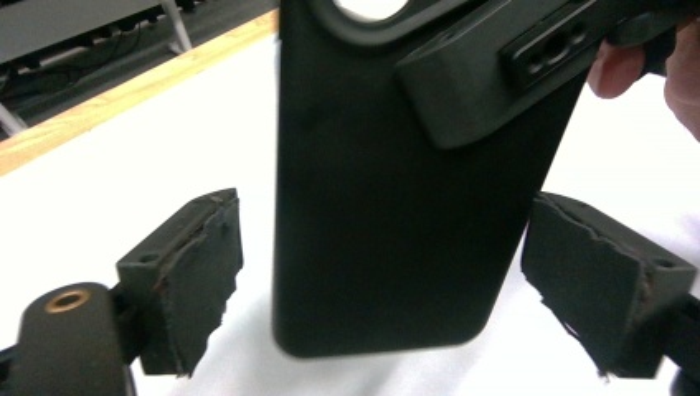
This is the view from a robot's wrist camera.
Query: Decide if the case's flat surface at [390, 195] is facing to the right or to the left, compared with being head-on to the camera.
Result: to the right
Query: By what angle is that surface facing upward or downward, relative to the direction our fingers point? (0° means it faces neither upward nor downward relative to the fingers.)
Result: downward by 13 deg
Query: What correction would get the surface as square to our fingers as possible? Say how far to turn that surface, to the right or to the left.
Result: turn it to the left by 8 deg
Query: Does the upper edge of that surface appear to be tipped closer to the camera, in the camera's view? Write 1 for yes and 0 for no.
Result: 1
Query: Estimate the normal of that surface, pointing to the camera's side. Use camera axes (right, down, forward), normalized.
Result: x=0.13, y=0.51, z=-0.85
